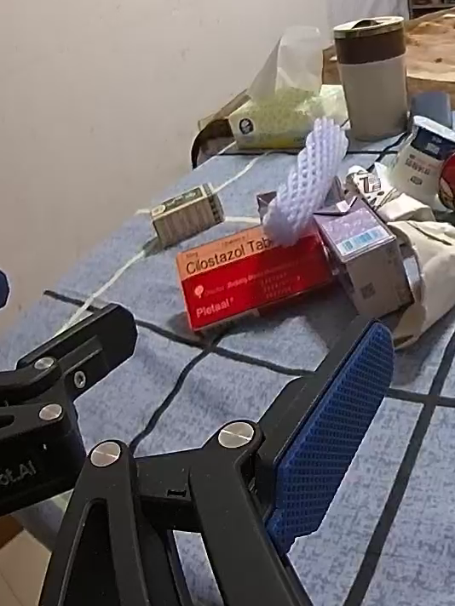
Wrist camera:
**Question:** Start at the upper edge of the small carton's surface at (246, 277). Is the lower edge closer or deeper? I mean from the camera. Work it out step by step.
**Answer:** Normal (right, down, forward): (-0.27, -0.34, -0.90)
Result: Closer

